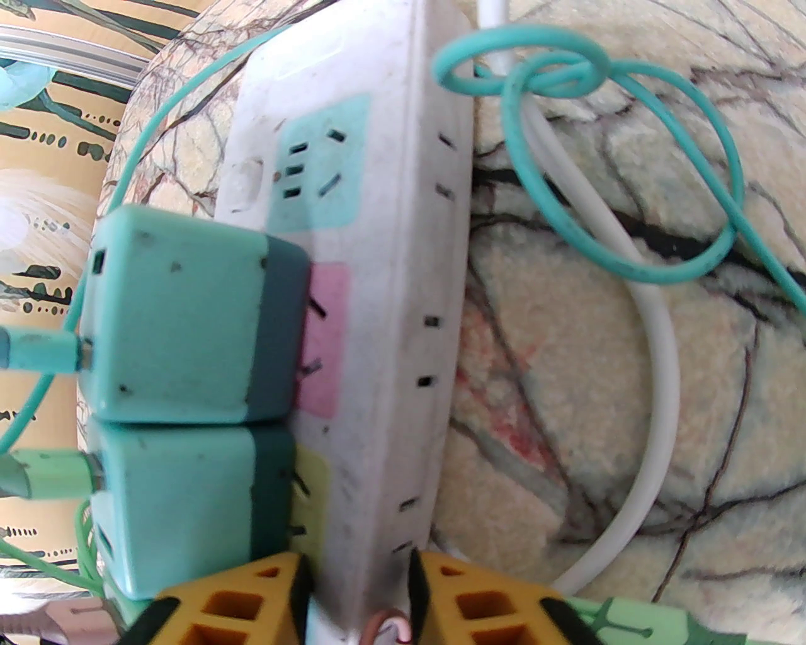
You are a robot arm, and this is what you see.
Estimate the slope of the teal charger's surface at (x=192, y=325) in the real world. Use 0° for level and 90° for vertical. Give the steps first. Normal (right, down, forward): [0.76, 0.09, -0.64]
Up: [-0.57, -0.08, -0.82]
Result: 85°.
